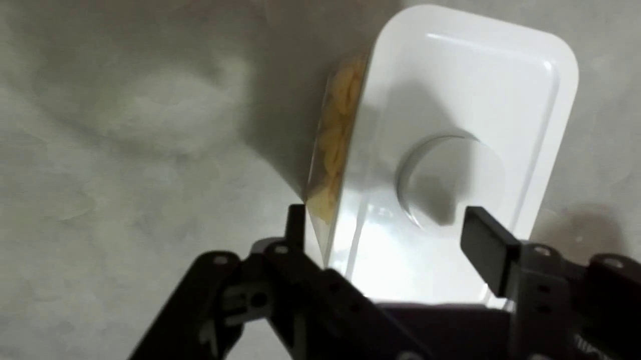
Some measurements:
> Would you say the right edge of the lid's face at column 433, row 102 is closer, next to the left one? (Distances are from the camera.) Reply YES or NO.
NO
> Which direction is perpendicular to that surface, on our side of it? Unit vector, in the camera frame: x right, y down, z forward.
(0.16, 0.25, -0.95)
